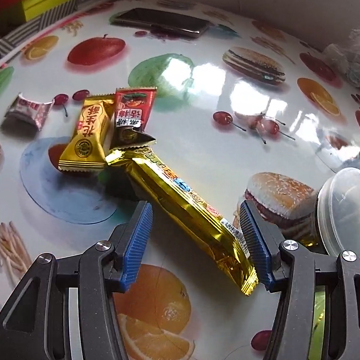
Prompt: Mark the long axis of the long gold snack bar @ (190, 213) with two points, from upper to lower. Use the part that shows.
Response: (123, 140) and (261, 281)

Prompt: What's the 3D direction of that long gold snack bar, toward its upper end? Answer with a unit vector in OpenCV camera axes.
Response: [-0.66, -0.68, 0.32]

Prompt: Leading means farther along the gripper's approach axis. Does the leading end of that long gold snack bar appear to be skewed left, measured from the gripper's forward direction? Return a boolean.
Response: true

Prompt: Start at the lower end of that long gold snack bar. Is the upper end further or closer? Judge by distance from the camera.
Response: further

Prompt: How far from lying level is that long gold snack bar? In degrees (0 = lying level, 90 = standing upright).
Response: 3°

